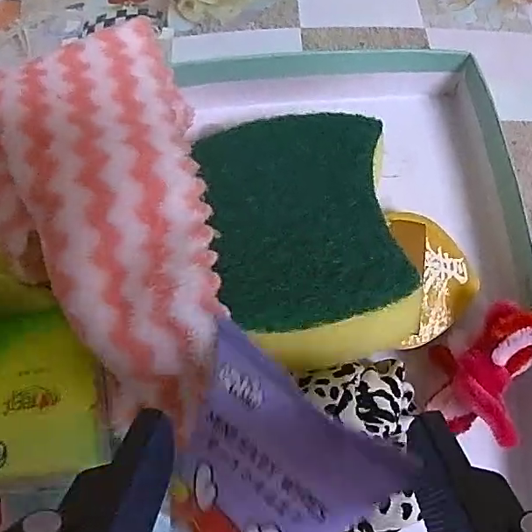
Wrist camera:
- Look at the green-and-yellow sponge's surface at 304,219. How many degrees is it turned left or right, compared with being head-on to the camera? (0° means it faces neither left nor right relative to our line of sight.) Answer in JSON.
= {"direction": "left", "degrees": 6}
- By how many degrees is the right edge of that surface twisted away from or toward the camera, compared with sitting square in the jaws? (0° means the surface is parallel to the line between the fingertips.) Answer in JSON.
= {"direction": "toward", "degrees": 7}
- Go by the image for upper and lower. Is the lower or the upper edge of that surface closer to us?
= Lower
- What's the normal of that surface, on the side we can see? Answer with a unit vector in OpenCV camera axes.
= x=-0.14, y=-0.62, z=-0.77
